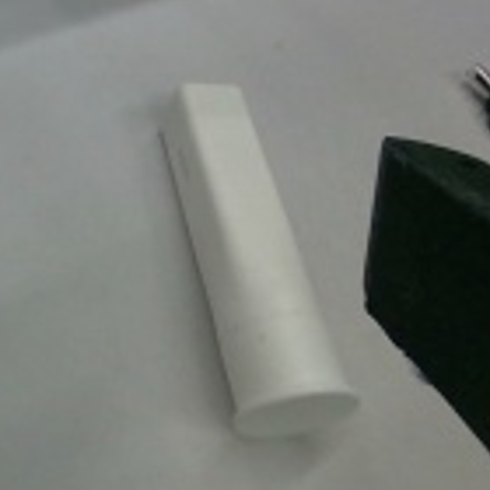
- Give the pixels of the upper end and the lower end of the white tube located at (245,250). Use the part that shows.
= (189,84) and (306,433)
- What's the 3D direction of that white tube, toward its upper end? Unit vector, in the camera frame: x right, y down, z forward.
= (-0.26, -0.83, 0.50)
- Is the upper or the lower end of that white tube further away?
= Upper.
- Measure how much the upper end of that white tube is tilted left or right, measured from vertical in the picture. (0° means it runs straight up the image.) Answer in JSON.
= {"direction": "left", "degrees": 18}
